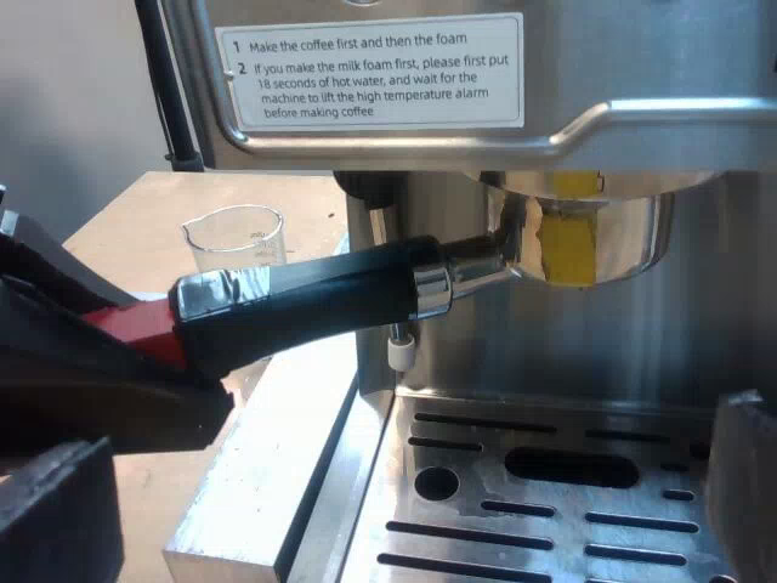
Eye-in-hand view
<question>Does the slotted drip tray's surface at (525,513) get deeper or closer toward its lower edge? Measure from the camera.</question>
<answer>Closer</answer>
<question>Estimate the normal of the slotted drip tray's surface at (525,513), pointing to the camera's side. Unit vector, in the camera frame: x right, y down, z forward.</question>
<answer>[-0.09, -0.83, -0.55]</answer>
